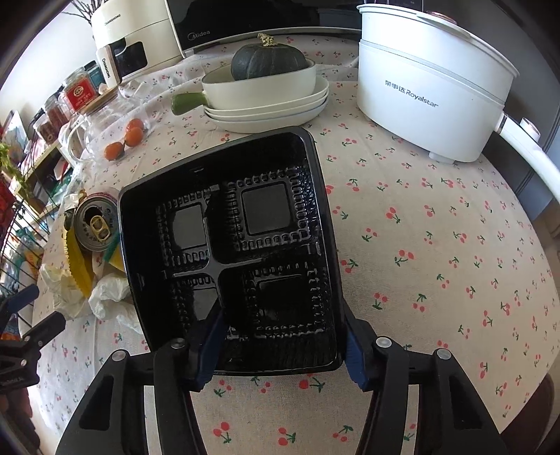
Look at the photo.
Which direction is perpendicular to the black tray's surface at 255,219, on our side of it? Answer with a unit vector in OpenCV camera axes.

[-0.16, -0.09, -0.98]

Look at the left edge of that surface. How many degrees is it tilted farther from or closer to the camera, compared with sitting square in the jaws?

Farther by 9°.

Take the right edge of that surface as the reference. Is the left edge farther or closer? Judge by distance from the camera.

Farther.

